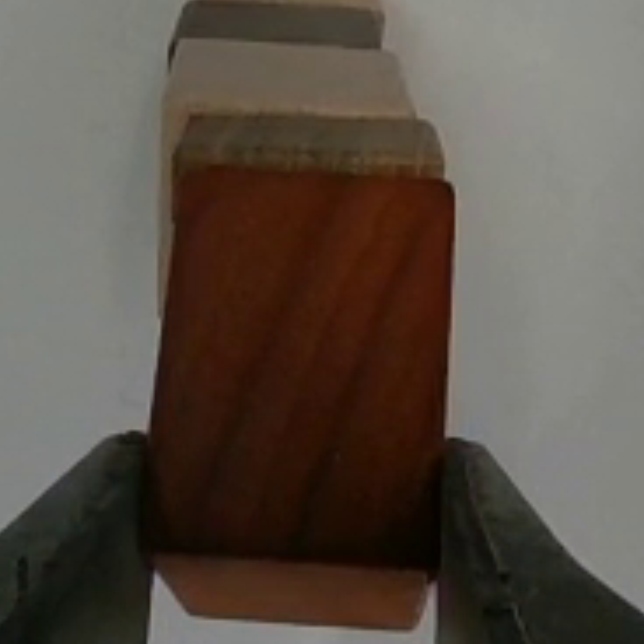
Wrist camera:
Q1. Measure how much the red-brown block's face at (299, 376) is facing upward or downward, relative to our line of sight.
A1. 8 degrees up.

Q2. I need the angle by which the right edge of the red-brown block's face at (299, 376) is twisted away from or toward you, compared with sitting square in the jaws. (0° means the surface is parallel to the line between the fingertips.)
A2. 0 degrees.

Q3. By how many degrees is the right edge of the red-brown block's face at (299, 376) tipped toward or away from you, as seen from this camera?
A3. 2 degrees toward.

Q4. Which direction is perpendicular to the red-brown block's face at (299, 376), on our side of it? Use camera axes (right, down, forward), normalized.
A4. [-0.02, -0.18, -0.98]

